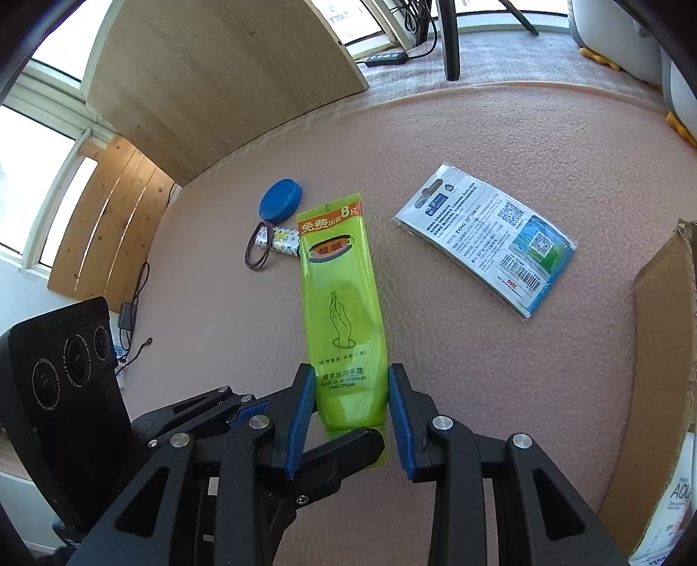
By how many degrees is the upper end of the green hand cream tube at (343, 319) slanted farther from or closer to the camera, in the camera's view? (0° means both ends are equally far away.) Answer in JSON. {"direction": "farther", "degrees": 27}
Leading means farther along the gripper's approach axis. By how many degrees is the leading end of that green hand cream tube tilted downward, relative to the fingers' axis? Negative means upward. -50
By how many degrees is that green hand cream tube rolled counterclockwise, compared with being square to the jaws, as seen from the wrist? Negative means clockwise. 11
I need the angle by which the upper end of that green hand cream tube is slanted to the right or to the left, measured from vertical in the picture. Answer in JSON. {"direction": "left", "degrees": 9}
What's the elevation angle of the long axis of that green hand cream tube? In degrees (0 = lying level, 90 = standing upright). 1°
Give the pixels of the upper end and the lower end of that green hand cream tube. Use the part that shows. (325, 197) and (362, 440)
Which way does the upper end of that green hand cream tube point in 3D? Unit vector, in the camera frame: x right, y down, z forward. x=-0.15, y=-0.87, z=0.48
